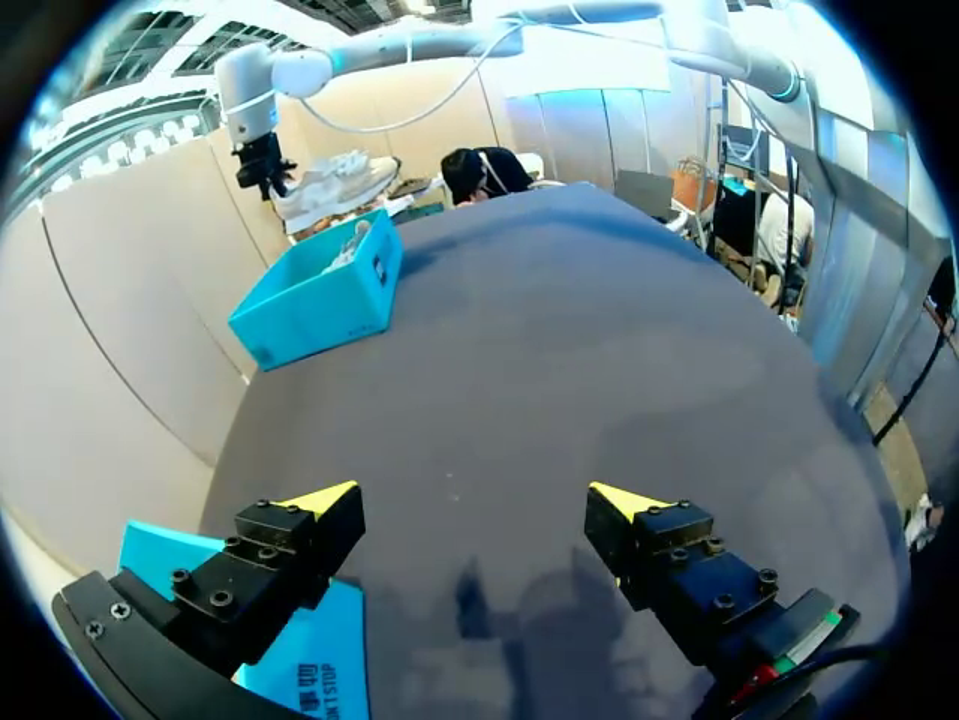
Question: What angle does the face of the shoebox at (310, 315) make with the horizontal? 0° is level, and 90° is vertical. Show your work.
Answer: Normal (right, down, forward): x=0.14, y=0.67, z=-0.73
Up: x=-0.23, y=-0.71, z=-0.66
Result: 88 deg

